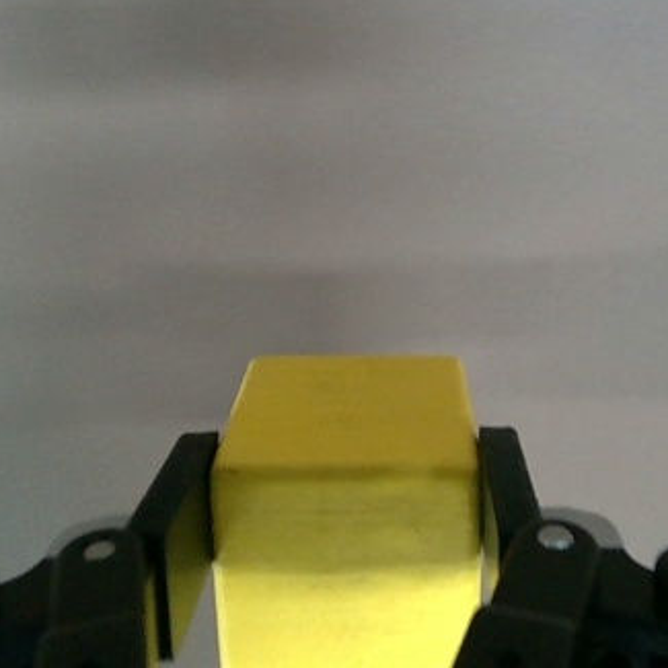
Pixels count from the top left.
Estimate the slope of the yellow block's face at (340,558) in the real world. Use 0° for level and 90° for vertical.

7°.

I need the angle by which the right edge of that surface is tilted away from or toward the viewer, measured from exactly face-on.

6° toward the viewer.

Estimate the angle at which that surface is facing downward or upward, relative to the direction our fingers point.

3° downward.

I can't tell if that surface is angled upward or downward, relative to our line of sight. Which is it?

Downward.

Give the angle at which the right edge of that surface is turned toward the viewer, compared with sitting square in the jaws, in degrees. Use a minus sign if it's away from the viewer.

2

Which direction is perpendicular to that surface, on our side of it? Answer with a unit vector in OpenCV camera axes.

x=-0.09, y=0.36, z=-0.93

